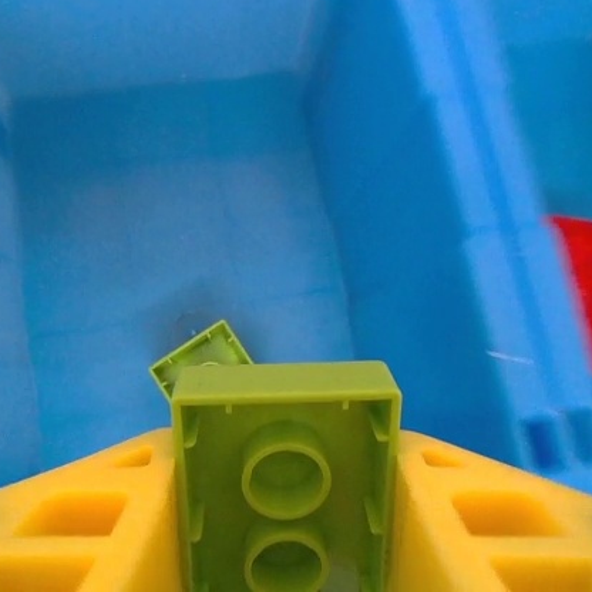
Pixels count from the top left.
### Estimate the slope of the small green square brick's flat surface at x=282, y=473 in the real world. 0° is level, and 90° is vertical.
24 degrees

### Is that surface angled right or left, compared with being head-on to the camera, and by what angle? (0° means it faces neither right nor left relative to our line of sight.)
right by 4 degrees

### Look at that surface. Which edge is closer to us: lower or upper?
upper

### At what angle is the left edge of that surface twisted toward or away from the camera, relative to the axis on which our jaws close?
toward by 4 degrees

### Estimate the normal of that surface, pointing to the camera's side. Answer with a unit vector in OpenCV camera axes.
[0.08, 0.26, -0.96]

